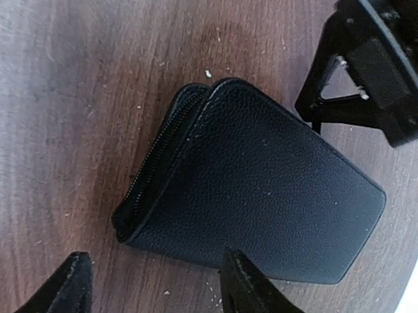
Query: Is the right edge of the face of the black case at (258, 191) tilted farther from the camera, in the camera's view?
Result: Yes.
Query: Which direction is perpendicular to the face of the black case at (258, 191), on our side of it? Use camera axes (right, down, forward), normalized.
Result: [0.44, 0.22, -0.87]
